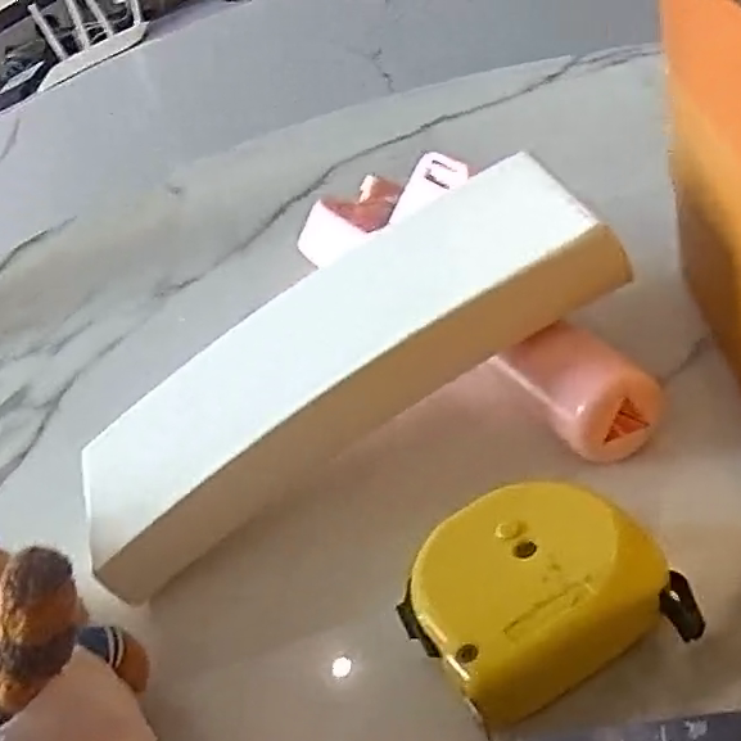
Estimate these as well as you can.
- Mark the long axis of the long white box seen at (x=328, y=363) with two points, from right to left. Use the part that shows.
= (x=597, y=201) and (x=84, y=561)
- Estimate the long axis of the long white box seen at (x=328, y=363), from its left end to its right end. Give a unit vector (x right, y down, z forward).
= (0.83, -0.56, -0.08)
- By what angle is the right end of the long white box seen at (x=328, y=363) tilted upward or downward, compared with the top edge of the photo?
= Up by 35°.
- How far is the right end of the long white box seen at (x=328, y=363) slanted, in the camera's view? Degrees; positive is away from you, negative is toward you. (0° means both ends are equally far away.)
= -7
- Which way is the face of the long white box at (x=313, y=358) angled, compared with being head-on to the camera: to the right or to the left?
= Left.
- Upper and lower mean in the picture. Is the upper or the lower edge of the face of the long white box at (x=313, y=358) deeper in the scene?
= Upper.
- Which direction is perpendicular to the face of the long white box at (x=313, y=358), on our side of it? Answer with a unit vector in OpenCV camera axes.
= (-0.49, -0.64, -0.60)
